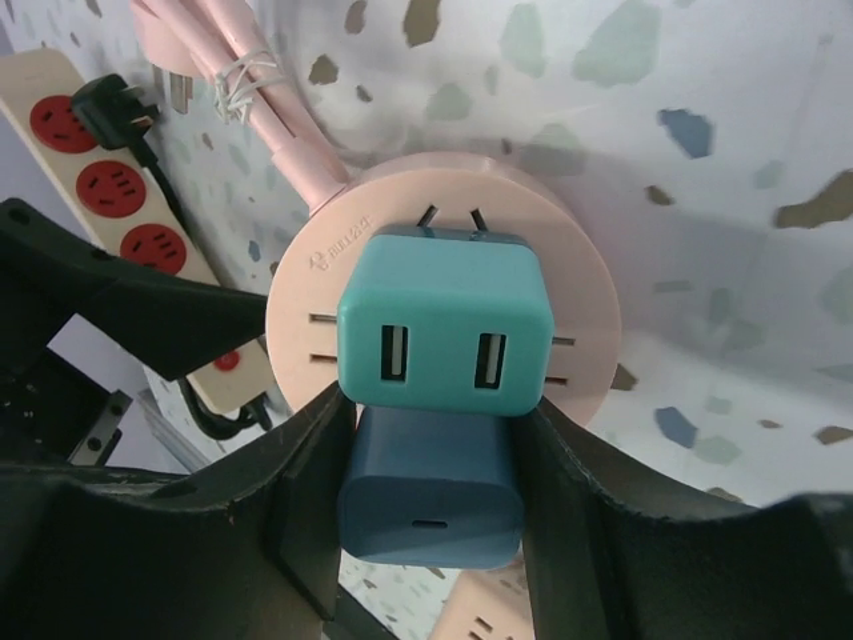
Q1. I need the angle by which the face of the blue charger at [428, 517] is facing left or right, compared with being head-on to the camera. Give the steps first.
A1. Normal (right, down, forward): (-0.02, 0.42, -0.91)
Result: 1° left

